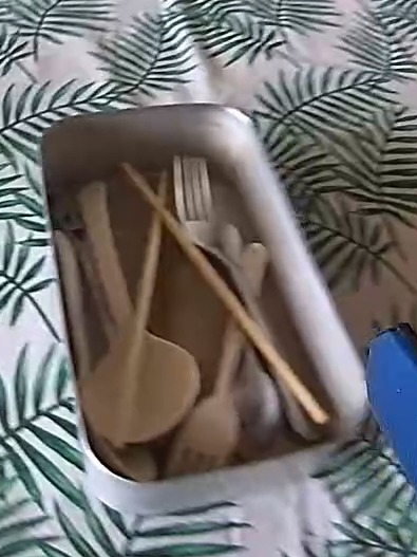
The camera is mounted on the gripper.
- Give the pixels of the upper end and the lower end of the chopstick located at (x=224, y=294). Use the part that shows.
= (x=124, y=162) and (x=324, y=425)
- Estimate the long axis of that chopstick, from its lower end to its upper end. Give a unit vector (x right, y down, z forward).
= (-0.54, -0.72, 0.43)
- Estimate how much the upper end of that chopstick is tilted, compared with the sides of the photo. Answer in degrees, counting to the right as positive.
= -37
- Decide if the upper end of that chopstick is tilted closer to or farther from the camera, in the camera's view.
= farther
